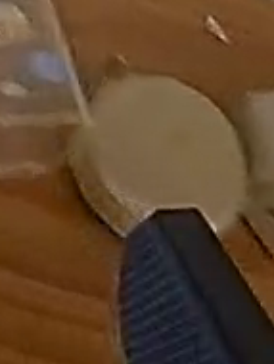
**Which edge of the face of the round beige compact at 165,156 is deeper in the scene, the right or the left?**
right

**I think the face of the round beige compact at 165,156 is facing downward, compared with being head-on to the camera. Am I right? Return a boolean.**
false

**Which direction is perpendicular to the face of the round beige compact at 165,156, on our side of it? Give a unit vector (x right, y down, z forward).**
x=0.43, y=-0.46, z=-0.77

